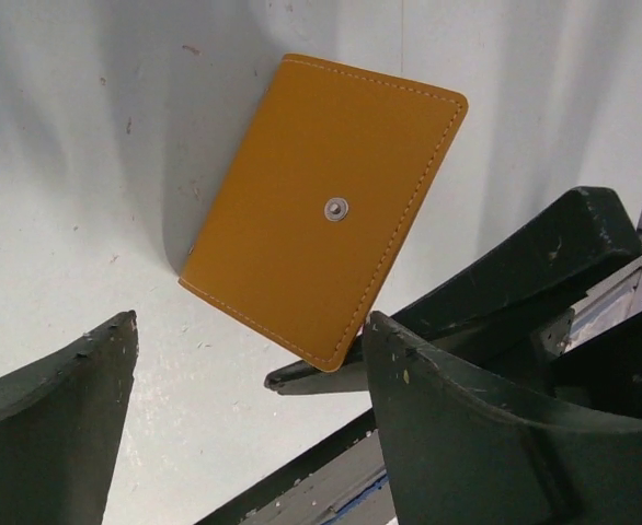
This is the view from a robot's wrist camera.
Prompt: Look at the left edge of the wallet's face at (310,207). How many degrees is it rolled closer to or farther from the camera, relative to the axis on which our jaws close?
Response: 31 deg farther

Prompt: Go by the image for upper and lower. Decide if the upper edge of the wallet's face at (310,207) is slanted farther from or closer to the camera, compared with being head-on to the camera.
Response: farther

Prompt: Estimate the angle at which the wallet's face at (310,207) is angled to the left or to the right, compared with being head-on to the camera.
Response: 26 deg left

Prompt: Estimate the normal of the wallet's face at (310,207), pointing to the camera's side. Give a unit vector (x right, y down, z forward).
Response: x=-0.40, y=-0.19, z=-0.90

